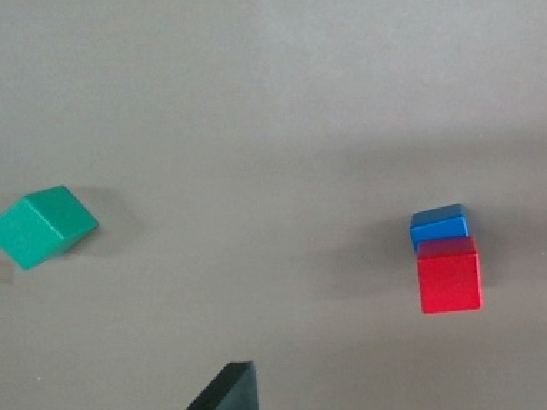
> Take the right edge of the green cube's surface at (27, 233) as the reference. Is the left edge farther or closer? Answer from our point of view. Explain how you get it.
Normal (right, down, forward): x=-0.28, y=0.25, z=-0.93
Result: Farther
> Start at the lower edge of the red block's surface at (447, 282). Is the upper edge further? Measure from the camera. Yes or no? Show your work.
Normal (right, down, forward): x=-0.29, y=0.20, z=-0.94
Result: No
